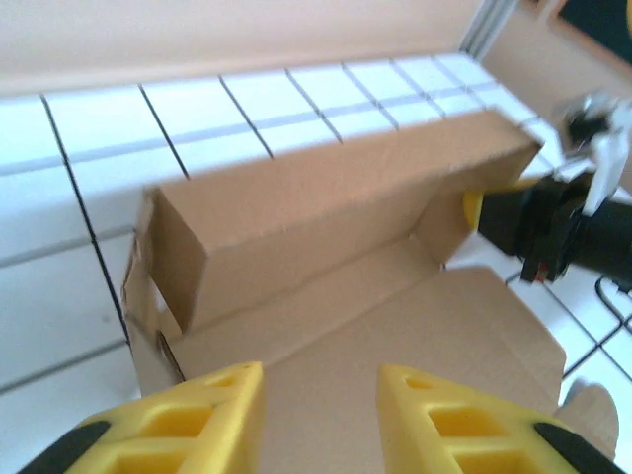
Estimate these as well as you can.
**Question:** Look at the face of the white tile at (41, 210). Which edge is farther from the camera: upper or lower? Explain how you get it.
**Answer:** Normal (right, down, forward): [0.24, -0.58, -0.78]
Result: Upper

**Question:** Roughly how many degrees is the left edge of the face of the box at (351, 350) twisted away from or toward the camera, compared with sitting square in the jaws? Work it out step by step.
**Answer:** Normal (right, down, forward): [0.23, -0.59, -0.77]
Line between the fingertips: [1.00, 0.00, 0.00]
Result: 14 degrees toward

